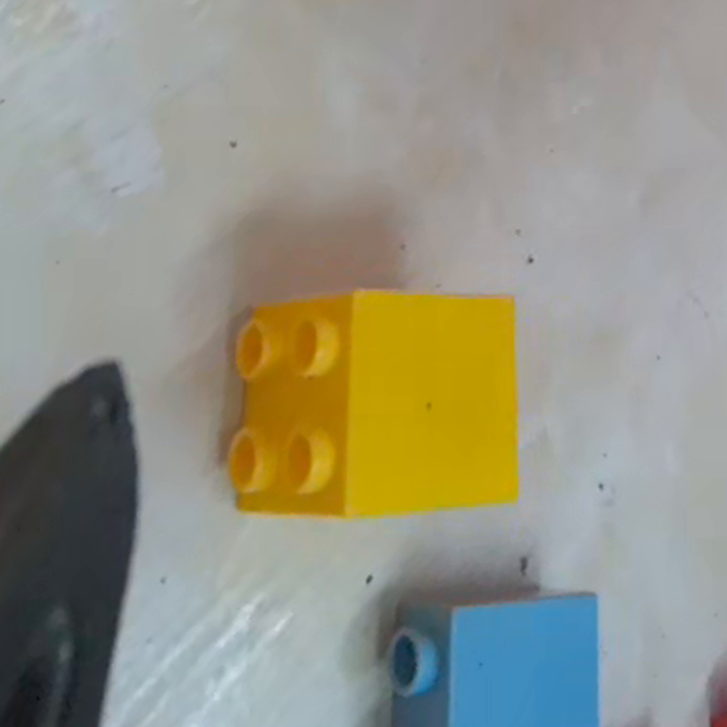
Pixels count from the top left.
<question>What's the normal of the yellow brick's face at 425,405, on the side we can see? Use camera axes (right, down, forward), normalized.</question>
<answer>(0.58, 0.01, -0.81)</answer>
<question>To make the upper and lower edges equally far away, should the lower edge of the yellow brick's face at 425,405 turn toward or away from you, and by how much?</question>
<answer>turn it 2 degrees toward me</answer>
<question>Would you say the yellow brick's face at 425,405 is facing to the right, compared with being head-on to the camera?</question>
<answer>yes</answer>
